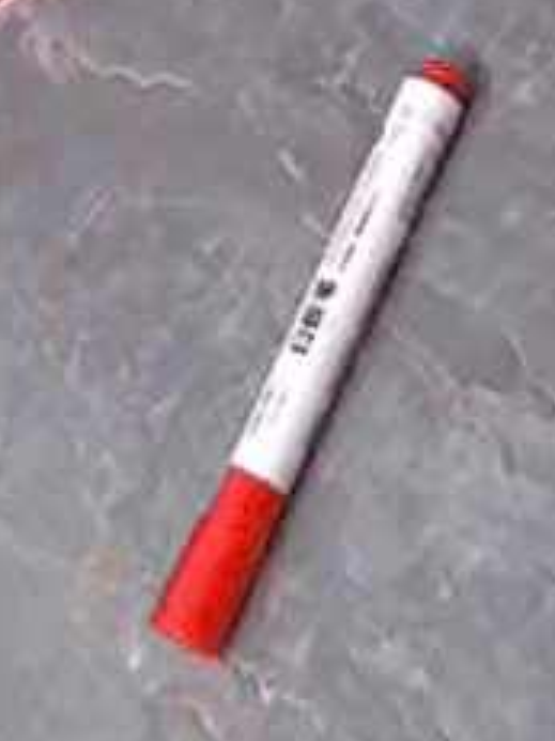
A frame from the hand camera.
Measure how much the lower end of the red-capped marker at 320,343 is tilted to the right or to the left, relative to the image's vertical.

24 deg to the left

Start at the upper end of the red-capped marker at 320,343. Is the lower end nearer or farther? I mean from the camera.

Nearer

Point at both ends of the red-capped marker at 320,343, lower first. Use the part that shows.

182,648 and 450,60

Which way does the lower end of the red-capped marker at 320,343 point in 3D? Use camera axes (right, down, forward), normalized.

(-0.45, 0.88, -0.17)

